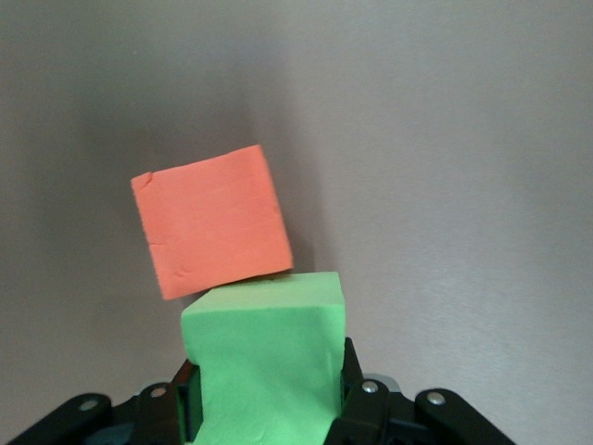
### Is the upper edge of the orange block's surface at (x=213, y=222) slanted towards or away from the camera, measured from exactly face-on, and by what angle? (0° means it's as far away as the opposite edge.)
2° away

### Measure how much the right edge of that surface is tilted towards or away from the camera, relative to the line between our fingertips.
2° away

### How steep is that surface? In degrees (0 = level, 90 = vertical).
10°

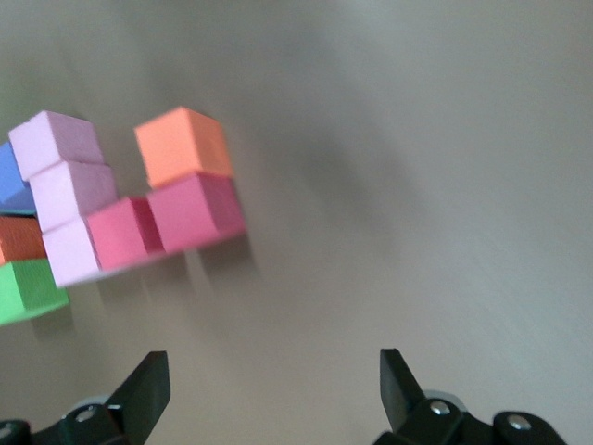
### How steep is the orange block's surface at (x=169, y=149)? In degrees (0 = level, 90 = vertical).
1°

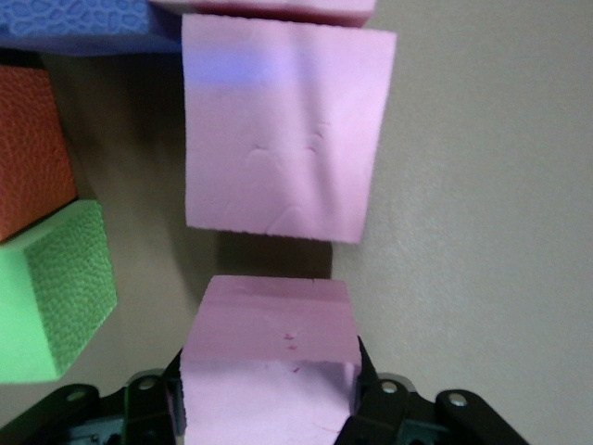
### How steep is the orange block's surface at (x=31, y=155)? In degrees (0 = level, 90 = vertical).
83°

